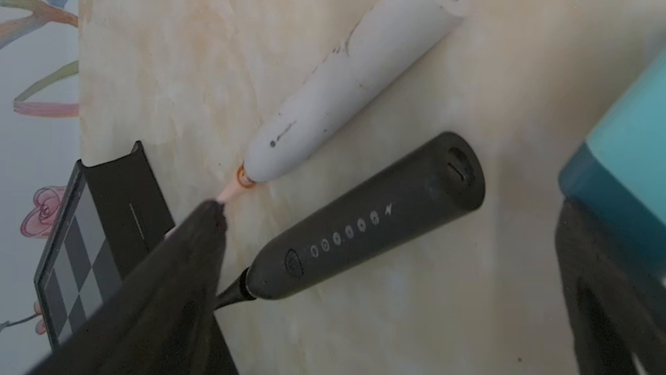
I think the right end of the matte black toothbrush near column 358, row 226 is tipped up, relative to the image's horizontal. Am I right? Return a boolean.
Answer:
True
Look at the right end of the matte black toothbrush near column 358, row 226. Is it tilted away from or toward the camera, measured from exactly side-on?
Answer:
Toward the camera
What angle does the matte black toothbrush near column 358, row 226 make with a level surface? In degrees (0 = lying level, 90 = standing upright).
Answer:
2 deg
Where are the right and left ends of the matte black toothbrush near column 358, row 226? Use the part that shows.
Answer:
column 477, row 158 and column 217, row 307
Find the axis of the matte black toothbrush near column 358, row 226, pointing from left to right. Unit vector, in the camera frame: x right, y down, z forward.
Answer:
[0.59, -0.33, -0.74]
